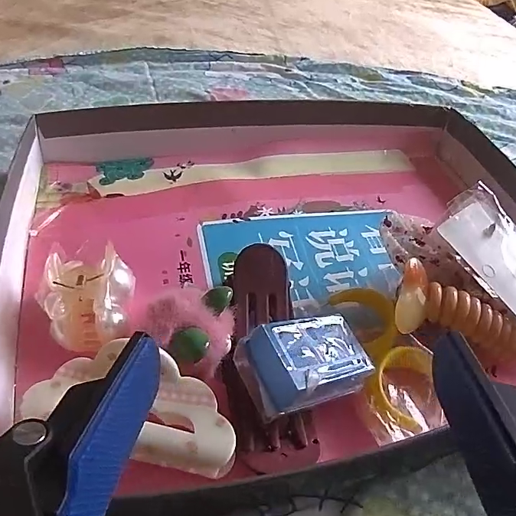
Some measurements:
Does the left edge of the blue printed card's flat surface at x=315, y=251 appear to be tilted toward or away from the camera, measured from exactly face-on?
toward
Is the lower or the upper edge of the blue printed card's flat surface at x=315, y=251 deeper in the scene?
upper
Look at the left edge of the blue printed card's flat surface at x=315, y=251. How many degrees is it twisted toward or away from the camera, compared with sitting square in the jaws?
8 deg toward
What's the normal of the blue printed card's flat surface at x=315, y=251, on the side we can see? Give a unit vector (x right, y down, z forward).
x=0.10, y=-0.68, z=-0.72
